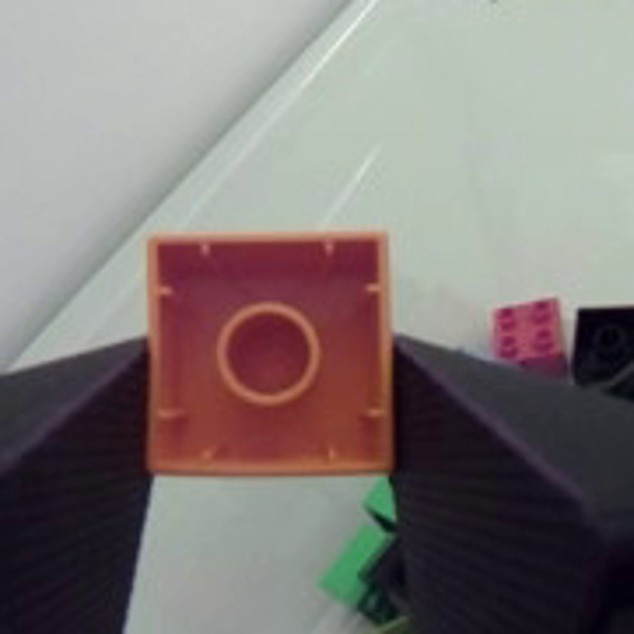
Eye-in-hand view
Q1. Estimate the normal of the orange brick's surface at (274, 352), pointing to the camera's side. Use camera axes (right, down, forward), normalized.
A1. (0.09, -0.19, -0.98)

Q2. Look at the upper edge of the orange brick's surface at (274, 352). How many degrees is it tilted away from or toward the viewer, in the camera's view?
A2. Away by 9 degrees

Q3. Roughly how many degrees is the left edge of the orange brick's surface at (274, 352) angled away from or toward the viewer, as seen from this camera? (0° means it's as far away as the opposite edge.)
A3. Toward by 2 degrees

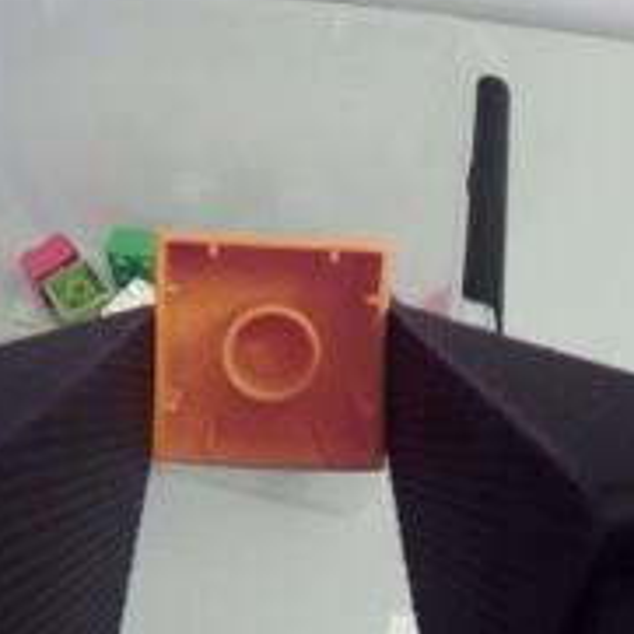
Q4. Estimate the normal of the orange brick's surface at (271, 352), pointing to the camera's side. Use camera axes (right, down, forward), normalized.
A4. (0.05, 0.09, -0.99)

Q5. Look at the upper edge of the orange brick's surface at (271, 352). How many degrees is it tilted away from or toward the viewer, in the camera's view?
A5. Toward by 8 degrees

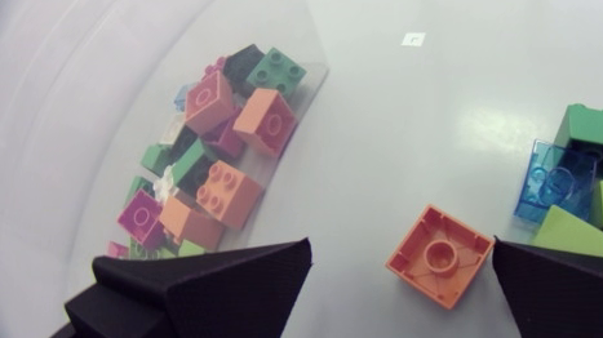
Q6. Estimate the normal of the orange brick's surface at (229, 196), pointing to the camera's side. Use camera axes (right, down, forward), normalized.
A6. (0.84, 0.19, -0.51)

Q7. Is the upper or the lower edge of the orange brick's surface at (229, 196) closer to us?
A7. Upper

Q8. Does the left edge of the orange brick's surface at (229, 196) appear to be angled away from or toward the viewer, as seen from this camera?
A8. Toward

